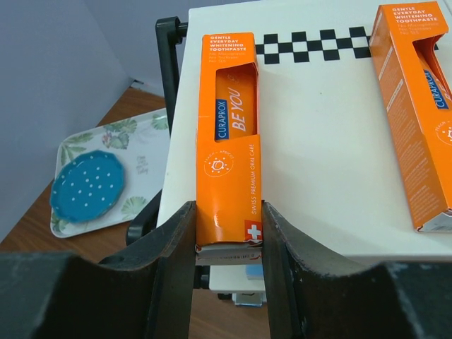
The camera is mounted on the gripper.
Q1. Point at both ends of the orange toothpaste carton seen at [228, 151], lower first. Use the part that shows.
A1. [230, 263] and [226, 32]

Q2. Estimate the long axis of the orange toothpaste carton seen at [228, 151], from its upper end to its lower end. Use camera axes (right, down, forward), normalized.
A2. (0.01, 0.86, -0.51)

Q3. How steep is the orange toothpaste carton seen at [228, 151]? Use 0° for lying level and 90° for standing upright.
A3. 1°

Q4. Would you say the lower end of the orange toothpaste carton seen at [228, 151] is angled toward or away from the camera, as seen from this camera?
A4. toward

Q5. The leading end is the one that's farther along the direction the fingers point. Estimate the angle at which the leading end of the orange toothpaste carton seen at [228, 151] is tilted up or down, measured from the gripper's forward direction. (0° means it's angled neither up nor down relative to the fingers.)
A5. 10° up

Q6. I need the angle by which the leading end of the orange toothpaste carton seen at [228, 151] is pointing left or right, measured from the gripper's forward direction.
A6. 1° left

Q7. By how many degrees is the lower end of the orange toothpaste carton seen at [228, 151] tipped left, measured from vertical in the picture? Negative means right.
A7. -1

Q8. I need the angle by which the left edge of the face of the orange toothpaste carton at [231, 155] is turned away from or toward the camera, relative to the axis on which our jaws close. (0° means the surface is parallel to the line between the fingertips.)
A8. 4° away

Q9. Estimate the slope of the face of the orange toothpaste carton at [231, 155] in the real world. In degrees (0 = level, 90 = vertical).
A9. 3°

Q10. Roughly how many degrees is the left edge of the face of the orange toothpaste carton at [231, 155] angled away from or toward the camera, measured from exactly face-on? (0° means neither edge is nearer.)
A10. 4° away

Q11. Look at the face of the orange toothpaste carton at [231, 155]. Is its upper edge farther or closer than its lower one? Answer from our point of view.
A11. farther

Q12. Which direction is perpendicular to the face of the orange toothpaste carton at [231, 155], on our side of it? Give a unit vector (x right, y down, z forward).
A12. (-0.08, -0.47, -0.88)

